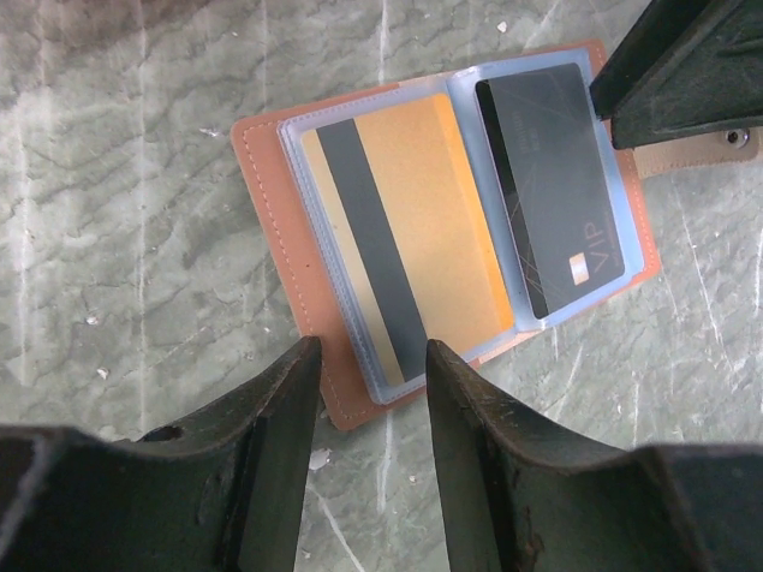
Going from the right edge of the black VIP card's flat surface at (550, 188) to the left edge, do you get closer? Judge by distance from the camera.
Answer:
Yes
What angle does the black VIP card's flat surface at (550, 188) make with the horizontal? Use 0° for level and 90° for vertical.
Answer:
5 degrees
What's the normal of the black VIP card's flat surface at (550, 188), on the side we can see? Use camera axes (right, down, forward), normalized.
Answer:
(0.46, 0.00, -0.89)
